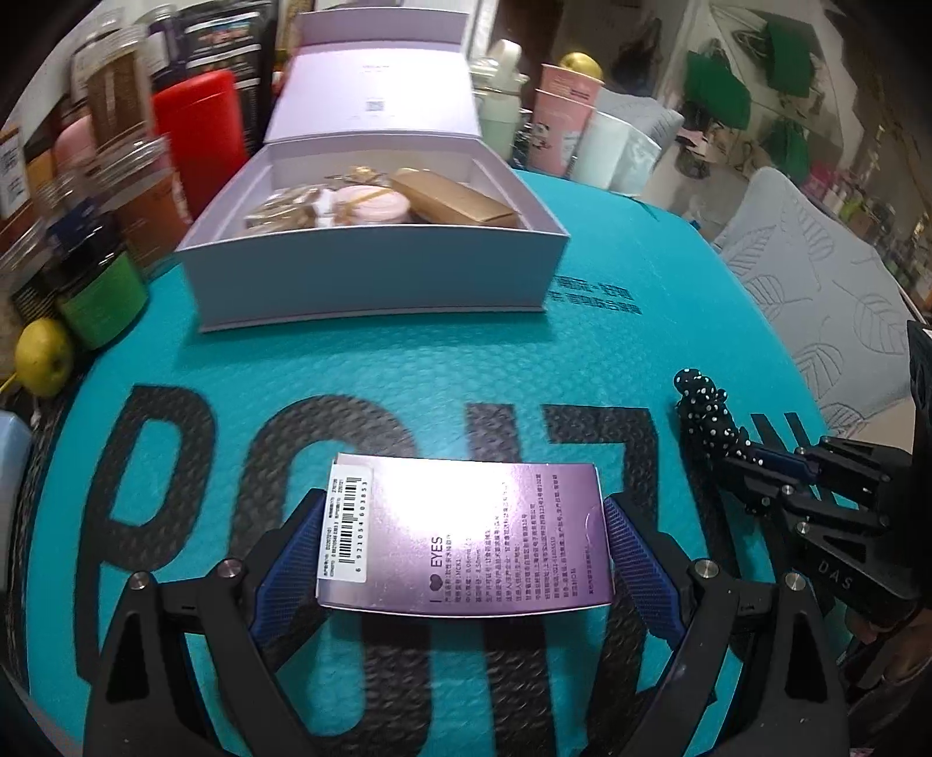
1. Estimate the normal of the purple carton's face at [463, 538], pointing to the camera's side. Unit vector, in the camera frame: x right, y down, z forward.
(0.11, -0.59, -0.80)
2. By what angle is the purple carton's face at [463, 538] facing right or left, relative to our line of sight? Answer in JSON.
{"direction": "right", "degrees": 6}
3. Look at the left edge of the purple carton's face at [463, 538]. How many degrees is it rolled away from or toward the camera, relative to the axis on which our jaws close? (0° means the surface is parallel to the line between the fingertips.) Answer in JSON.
{"direction": "toward", "degrees": 5}
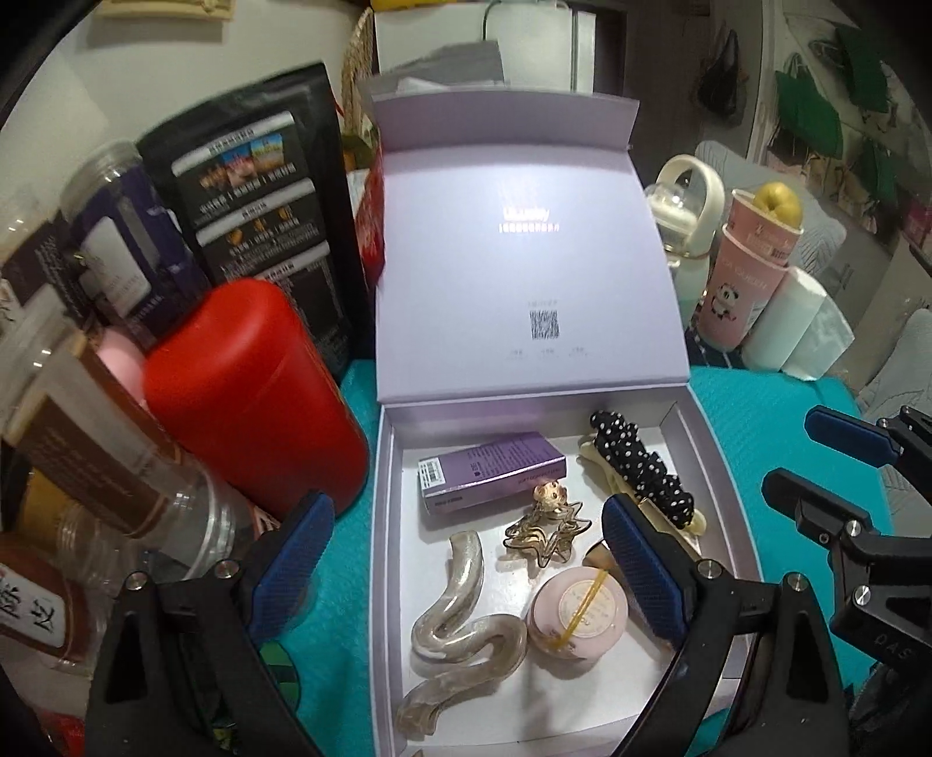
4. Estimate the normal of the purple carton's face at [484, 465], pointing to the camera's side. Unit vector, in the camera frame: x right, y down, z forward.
(-0.18, -0.95, -0.26)
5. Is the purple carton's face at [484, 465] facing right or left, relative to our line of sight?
Left
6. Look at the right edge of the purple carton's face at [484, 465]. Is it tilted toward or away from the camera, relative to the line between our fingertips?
Toward
